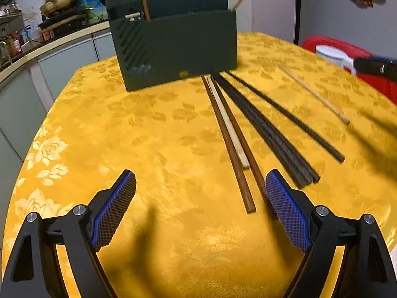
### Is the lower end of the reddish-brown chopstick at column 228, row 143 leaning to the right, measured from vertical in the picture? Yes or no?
Yes.

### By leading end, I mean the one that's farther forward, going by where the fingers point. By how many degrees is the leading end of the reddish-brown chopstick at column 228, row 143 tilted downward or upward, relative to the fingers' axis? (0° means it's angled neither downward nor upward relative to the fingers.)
22 degrees upward.

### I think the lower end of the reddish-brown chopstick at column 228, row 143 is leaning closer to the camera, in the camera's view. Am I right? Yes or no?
Yes.

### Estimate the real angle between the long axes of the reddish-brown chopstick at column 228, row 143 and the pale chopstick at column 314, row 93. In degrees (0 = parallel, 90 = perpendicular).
4 degrees.

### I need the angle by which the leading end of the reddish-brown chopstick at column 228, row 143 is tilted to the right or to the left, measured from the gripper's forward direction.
8 degrees to the left.

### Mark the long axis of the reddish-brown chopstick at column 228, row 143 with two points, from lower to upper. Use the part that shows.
column 252, row 212 and column 202, row 75

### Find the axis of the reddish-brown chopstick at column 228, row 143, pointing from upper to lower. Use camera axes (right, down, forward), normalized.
[0.13, 0.70, -0.70]

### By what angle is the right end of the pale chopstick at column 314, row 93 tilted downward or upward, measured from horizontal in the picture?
39 degrees downward.

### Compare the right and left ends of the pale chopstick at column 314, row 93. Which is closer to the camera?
The right end.

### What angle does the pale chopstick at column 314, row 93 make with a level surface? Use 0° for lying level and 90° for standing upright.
0 degrees.

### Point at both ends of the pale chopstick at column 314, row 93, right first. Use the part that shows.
column 349, row 123 and column 277, row 65

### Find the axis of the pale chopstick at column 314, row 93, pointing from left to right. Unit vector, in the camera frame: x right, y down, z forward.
[0.20, 0.69, -0.69]

